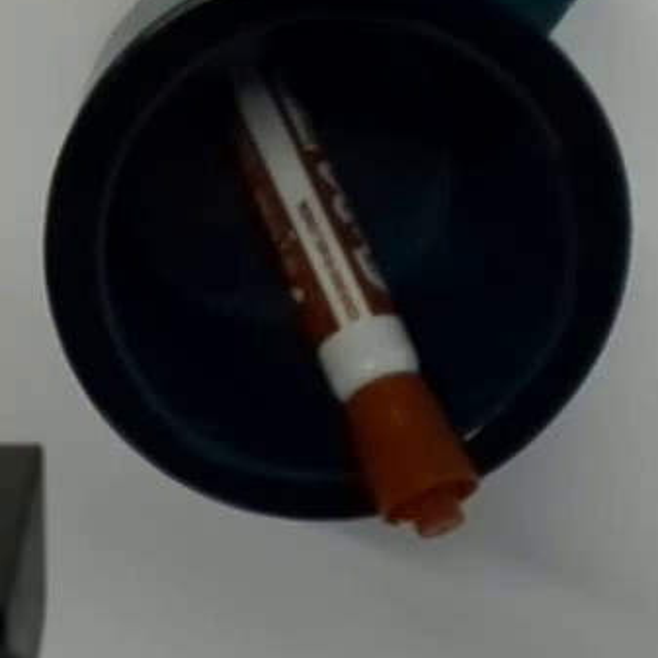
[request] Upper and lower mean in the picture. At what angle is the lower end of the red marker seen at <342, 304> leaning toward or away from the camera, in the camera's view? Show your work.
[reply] Ends: lower <435, 537>; upper <250, 73>
Axis, upper to lower (right, down, forward): [0.33, 0.86, -0.38]
Result: toward by 24 degrees
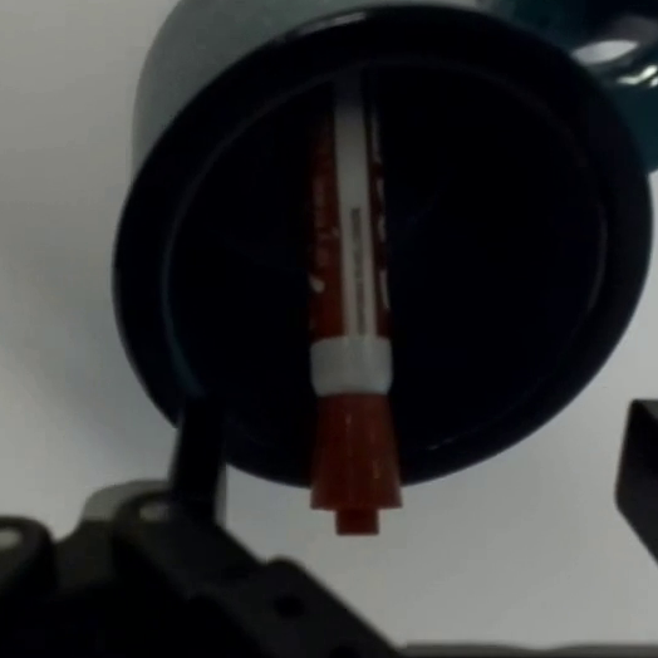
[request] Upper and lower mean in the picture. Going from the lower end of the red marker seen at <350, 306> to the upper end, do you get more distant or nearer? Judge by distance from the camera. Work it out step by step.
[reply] Ends: upper <342, 75>; lower <357, 534>
Axis, lower to upper (right, down, forward): [-0.03, -0.98, 0.19]
Result: more distant
